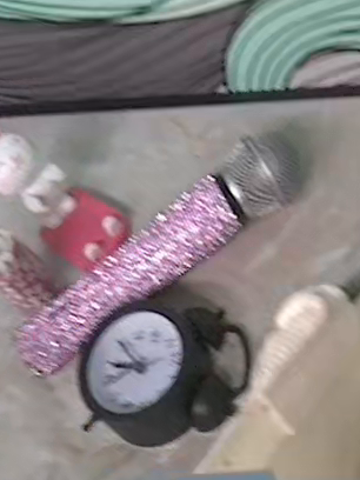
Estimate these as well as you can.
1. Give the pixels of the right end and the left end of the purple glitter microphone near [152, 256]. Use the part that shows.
[288, 151] and [22, 358]
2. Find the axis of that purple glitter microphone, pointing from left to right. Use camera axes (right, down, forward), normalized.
(0.82, -0.57, -0.06)
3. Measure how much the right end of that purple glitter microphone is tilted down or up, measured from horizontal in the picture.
up by 38 degrees
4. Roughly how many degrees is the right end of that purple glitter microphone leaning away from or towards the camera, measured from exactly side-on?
towards by 6 degrees
